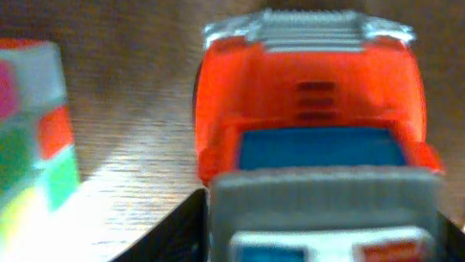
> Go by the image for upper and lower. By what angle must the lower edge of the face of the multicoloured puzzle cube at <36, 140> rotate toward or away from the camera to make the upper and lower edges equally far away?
turn it 4 degrees toward the camera
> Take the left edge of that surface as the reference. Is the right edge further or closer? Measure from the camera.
further
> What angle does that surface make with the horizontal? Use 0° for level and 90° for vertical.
87 degrees
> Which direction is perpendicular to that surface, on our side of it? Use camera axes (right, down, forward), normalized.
x=1.00, y=0.01, z=-0.06
